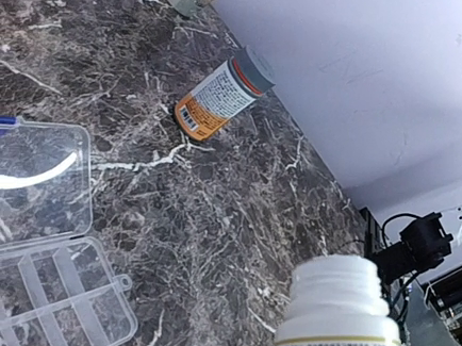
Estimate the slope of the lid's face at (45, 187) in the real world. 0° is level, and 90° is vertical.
0 deg.

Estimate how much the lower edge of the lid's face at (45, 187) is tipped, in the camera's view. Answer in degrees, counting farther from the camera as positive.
-33

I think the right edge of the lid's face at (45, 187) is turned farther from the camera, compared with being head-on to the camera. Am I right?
Yes.

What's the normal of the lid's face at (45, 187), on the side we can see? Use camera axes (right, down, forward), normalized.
x=0.72, y=-0.51, z=-0.47

